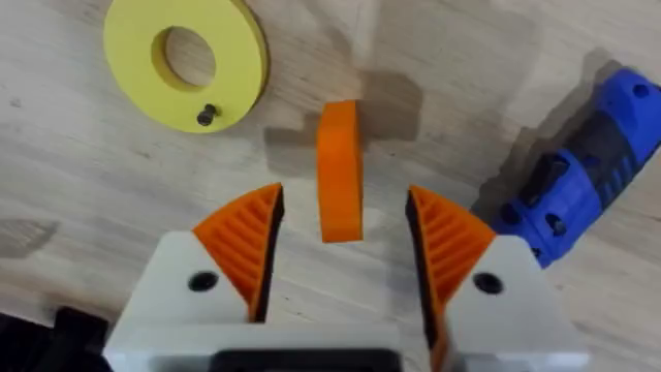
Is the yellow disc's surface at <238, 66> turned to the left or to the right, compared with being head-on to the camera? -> to the left
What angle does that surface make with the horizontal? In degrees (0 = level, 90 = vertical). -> 1°
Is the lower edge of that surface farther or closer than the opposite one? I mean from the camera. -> farther
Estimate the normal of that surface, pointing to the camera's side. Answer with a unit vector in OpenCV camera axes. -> [-0.07, 0.52, -0.85]
